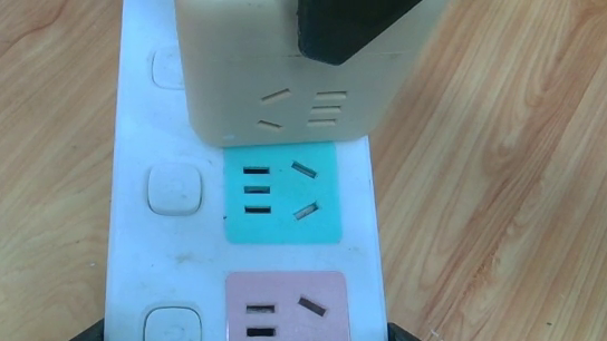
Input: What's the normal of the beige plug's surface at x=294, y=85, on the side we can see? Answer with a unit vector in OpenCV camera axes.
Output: x=0.08, y=0.89, z=-0.44
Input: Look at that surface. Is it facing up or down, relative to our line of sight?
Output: Down.
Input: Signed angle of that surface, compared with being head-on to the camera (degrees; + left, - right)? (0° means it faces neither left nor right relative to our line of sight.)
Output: -7
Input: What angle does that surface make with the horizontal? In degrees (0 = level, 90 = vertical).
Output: 90 deg.
